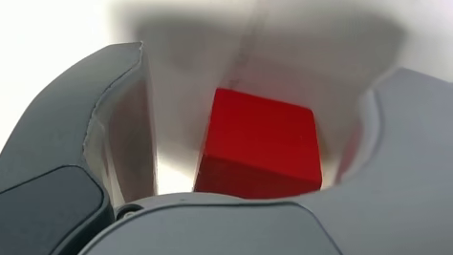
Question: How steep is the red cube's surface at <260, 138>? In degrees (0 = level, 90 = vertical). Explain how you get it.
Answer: Normal (right, down, forward): (0.22, -0.80, -0.56)
Up: (-0.10, 0.65, -0.75)
Result: 83 degrees

